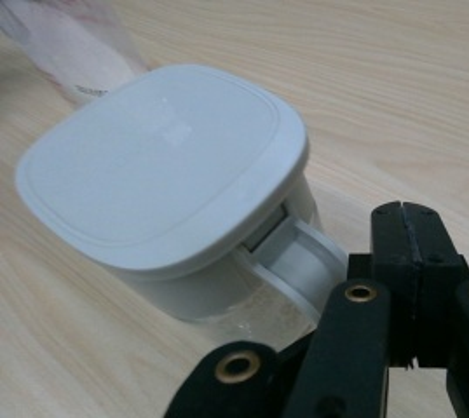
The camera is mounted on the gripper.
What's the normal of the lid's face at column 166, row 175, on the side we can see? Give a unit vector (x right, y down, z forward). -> (-0.34, -0.58, -0.74)
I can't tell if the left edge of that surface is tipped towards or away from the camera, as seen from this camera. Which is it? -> away
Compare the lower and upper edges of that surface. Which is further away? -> upper
